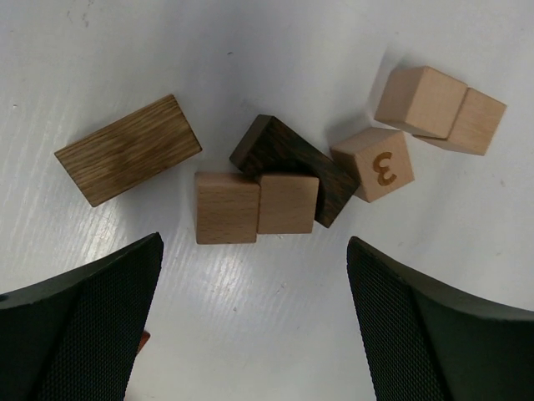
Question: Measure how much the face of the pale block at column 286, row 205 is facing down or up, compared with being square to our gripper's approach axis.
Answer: 32° up

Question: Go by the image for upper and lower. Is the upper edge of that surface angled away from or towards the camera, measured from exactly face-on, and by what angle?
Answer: 20° towards

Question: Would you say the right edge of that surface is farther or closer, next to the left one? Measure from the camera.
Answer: farther

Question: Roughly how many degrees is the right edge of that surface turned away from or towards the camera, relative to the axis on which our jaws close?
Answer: 14° away

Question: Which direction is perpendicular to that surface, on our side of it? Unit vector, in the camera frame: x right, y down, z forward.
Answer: x=0.23, y=0.31, z=-0.92

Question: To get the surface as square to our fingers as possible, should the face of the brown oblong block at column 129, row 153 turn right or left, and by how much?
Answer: turn it 18° left

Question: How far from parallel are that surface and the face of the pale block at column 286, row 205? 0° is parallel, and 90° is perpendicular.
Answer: 3°

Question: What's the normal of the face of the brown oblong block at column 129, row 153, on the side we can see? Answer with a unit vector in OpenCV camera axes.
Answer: x=0.26, y=0.27, z=-0.93

